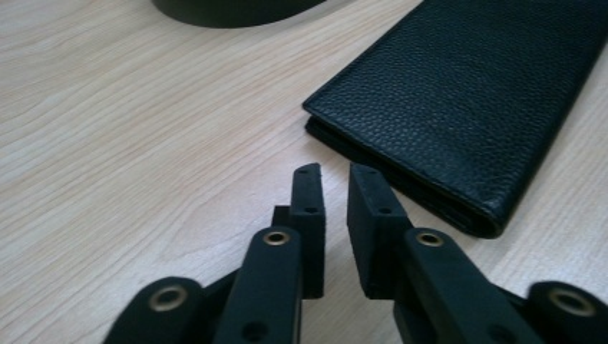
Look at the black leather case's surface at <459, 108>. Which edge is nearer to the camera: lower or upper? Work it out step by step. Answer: Normal (right, down, forward): x=-0.04, y=-0.54, z=-0.84
Result: lower
